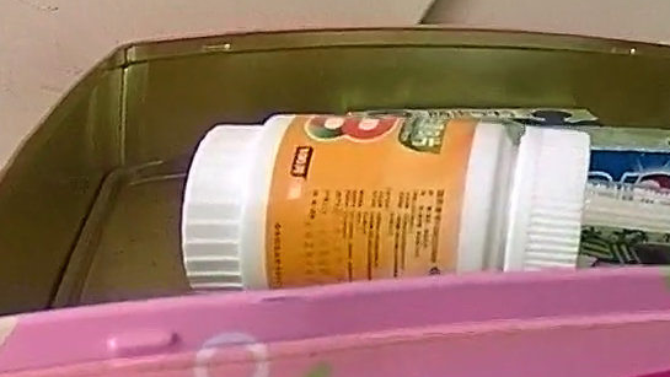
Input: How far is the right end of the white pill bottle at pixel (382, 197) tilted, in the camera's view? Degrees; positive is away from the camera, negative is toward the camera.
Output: -8
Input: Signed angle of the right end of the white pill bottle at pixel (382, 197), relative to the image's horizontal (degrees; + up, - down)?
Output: 2
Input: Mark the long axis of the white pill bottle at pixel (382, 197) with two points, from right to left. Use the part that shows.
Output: (587, 195) and (181, 212)
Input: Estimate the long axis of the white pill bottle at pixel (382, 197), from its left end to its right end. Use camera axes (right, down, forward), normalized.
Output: [0.98, 0.00, -0.18]
